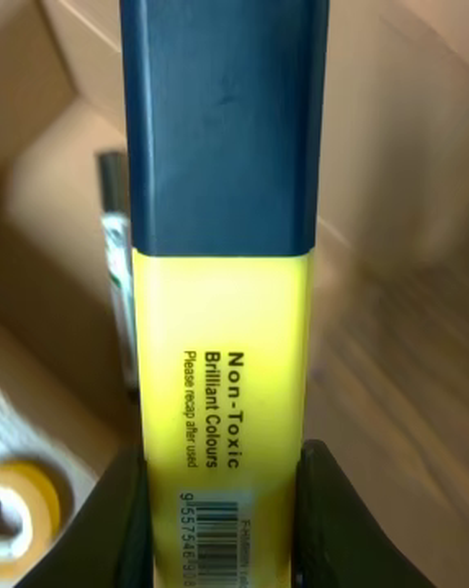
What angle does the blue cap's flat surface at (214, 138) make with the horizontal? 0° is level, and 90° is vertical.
22°

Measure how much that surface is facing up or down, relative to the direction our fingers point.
Up by 8°

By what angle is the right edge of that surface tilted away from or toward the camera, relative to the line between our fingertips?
Away from the camera by 1°

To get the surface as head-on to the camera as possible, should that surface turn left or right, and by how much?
0°

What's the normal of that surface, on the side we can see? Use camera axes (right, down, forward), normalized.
[0.03, 0.29, -0.96]

